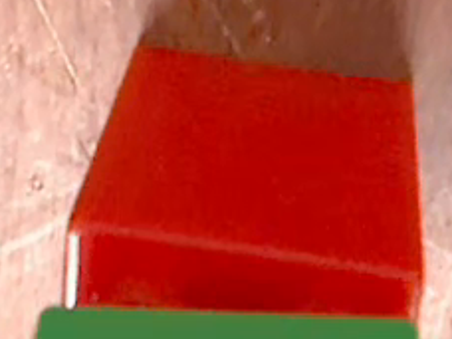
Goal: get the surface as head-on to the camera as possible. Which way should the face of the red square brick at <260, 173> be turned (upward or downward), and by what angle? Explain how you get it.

Normal (right, down, forward): (0.12, -0.86, -0.49)
Result: turn it downward by 60°

